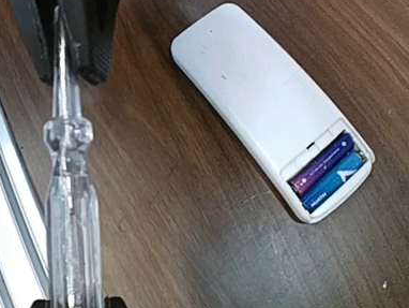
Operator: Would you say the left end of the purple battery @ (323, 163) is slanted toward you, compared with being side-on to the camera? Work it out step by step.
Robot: Ends: left (294, 189); right (351, 137)
Axis, right to left (right, down, forward): [-0.80, 0.59, -0.12]
Result: Yes.
